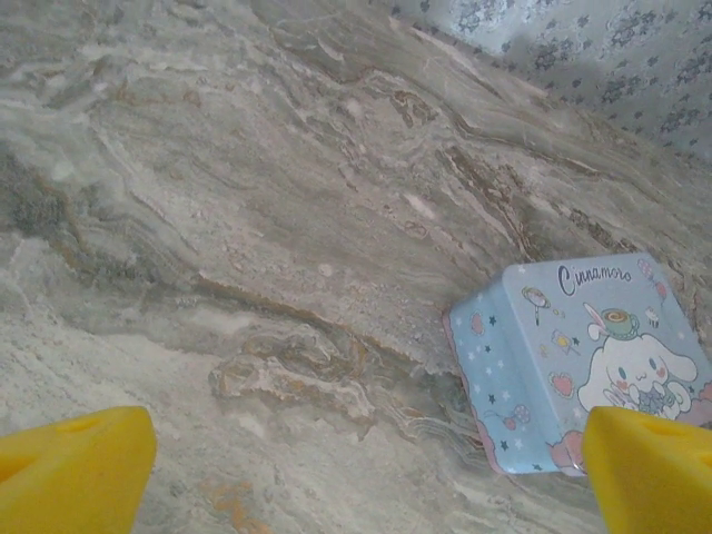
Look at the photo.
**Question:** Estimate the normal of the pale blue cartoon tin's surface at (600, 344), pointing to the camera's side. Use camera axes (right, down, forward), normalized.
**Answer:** [0.38, -0.42, -0.83]

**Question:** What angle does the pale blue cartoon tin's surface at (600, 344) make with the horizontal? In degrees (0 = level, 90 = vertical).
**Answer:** 1°

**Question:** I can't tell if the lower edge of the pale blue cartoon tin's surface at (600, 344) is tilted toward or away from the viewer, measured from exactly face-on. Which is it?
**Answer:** toward

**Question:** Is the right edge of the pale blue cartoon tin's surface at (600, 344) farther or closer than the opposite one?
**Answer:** farther

